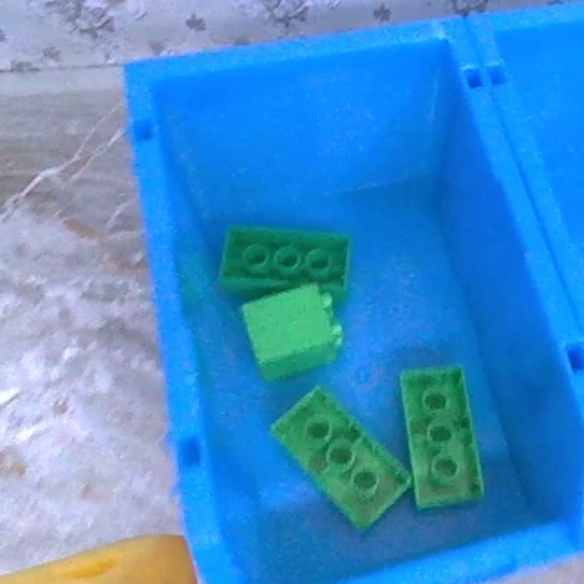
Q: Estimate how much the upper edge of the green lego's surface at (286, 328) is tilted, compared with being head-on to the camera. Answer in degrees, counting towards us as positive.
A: -19
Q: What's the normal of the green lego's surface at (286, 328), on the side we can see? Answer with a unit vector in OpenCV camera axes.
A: (-0.06, -0.37, -0.93)
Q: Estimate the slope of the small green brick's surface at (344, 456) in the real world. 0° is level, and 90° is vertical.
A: 3 deg
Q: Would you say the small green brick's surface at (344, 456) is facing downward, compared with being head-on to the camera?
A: No
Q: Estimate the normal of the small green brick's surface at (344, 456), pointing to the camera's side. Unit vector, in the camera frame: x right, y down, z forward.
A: (-0.14, -0.38, -0.91)
